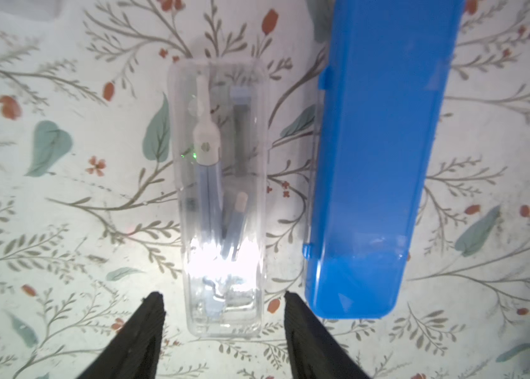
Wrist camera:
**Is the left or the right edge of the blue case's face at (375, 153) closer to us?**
the left edge

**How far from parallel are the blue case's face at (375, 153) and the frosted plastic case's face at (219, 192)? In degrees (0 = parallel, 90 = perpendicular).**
1°

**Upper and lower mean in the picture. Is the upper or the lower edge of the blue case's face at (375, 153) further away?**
the lower edge

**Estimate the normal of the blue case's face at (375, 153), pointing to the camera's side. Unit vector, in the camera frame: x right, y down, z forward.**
x=0.19, y=0.26, z=-0.95

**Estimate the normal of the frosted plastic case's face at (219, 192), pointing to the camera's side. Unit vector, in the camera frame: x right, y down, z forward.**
x=0.20, y=0.28, z=-0.94

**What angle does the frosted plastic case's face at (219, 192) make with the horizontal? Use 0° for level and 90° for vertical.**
0°

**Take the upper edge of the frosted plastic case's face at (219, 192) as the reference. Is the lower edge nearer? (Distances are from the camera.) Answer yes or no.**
no

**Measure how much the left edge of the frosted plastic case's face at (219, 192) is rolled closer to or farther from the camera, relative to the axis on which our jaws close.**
closer to the camera by 1°

